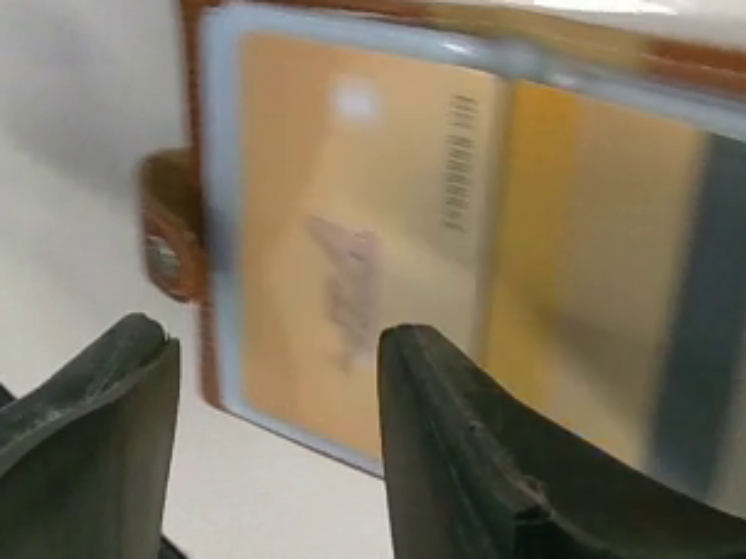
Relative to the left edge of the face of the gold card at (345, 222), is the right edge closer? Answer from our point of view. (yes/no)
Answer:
Yes
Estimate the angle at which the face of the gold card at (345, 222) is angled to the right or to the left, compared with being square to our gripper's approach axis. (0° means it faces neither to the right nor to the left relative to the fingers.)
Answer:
40 degrees left
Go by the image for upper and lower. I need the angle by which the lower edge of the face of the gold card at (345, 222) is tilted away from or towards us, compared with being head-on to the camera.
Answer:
21 degrees away
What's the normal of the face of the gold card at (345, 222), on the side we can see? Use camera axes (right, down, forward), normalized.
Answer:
x=-0.54, y=0.34, z=-0.77
